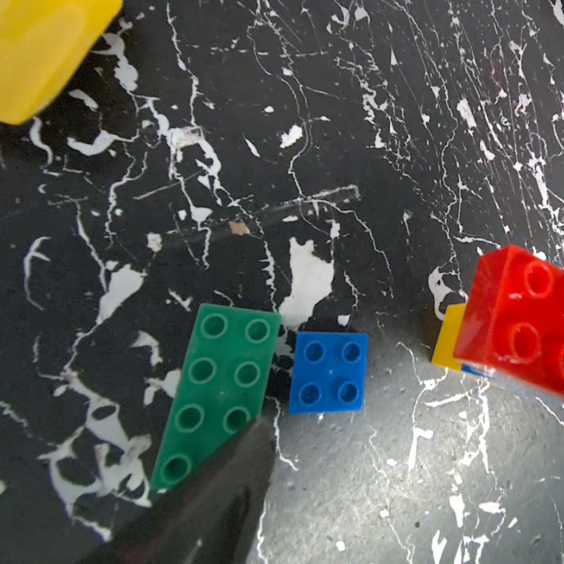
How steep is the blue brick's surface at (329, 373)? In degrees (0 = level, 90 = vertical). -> 2 deg.
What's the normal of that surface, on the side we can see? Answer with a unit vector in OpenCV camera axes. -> (-0.06, -0.12, -0.99)
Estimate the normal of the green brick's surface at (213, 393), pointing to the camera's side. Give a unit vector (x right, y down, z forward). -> (-0.04, -0.14, -0.99)
